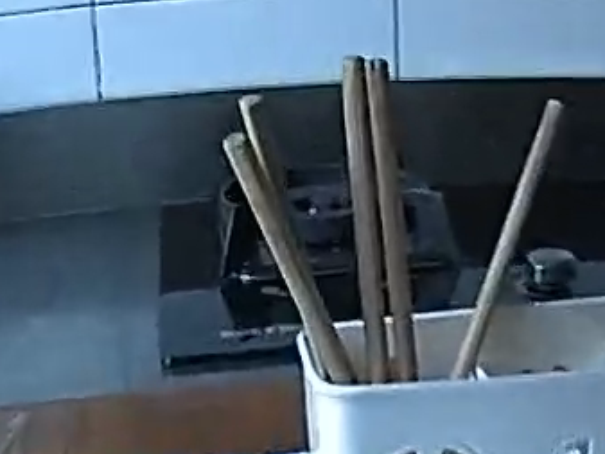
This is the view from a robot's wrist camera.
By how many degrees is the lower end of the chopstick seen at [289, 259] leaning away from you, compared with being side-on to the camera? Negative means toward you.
34
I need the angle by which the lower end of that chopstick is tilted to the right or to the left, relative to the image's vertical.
24° to the right
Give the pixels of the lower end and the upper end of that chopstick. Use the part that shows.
[345, 385] and [234, 133]
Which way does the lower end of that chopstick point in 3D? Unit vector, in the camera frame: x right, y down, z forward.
(0.33, 0.78, 0.54)
